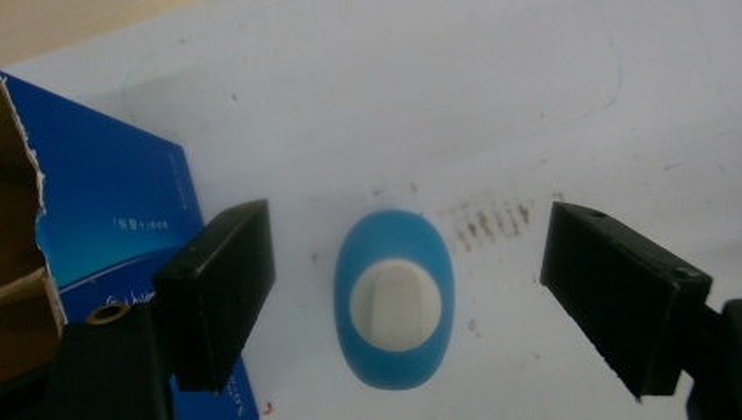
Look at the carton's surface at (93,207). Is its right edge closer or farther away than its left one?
Farther away
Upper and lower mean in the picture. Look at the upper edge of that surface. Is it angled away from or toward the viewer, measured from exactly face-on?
Away
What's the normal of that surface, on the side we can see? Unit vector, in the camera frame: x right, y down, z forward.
x=0.96, y=-0.28, z=0.00
